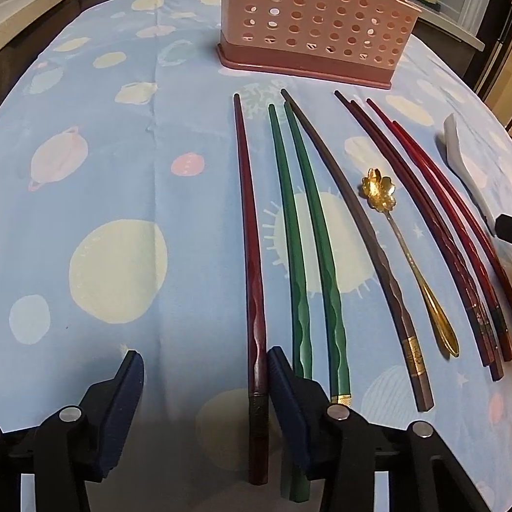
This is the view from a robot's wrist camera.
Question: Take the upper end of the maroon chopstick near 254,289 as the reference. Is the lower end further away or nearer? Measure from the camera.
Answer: Nearer.

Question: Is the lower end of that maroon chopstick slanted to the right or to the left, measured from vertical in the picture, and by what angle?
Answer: 3 deg right.

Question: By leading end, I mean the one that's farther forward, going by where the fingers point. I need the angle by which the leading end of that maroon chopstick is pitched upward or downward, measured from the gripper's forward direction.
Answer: 51 deg up.

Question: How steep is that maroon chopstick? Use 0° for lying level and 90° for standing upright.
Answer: 0 deg.

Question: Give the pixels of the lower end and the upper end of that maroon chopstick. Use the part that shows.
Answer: 257,484 and 236,94

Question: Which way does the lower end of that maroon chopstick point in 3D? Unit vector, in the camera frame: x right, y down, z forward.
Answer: (0.06, 0.89, -0.46)

